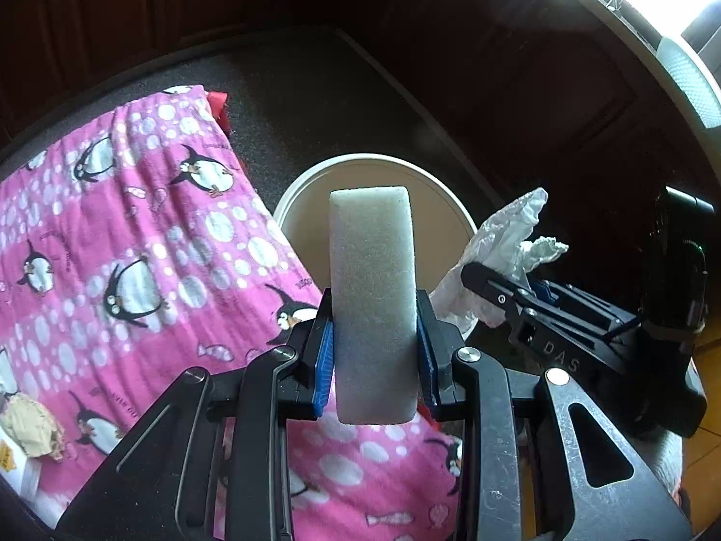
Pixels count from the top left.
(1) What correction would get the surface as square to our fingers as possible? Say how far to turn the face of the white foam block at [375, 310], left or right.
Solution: Turn it 1° right
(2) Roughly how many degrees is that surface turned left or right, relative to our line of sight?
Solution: 0°
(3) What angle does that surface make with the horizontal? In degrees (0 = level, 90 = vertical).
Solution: 21°
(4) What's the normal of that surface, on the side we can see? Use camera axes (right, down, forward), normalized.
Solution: (-0.05, -0.07, -1.00)
